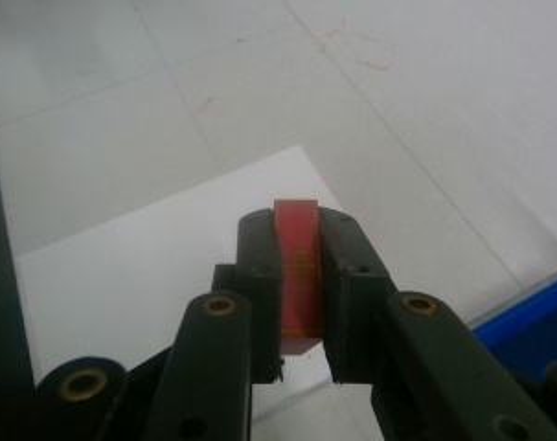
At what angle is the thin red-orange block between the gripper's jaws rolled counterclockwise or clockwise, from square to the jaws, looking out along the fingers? 0°.
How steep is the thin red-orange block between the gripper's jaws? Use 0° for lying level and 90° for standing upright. 3°.
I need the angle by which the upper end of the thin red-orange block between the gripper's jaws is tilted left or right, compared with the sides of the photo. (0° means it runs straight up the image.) Left by 3°.
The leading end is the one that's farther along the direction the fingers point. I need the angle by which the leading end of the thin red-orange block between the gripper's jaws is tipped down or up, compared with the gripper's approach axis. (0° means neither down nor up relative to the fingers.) Up by 47°.
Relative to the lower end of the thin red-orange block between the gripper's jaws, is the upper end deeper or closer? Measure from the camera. Deeper.
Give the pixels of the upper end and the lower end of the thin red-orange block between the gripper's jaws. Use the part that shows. (297, 200) and (304, 353)
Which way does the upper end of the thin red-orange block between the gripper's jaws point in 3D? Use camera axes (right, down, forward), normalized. [-0.02, -0.90, 0.43]
